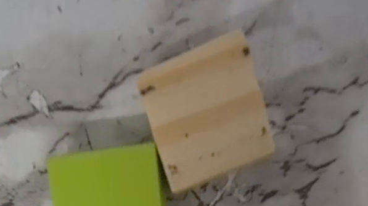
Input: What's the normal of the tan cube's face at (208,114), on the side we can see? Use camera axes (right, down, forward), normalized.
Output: x=-0.07, y=-0.23, z=-0.97
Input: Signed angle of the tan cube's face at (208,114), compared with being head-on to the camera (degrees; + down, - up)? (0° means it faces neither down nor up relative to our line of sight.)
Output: -12
